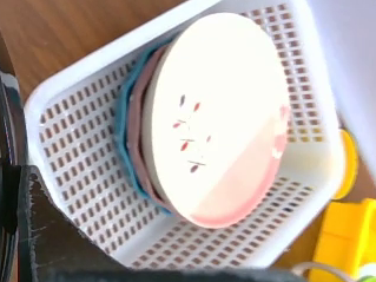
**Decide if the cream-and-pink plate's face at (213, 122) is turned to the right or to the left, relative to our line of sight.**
Right

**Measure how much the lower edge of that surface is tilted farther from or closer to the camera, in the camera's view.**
Farther by 8°

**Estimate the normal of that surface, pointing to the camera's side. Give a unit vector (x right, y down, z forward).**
(0.75, 0.12, -0.65)

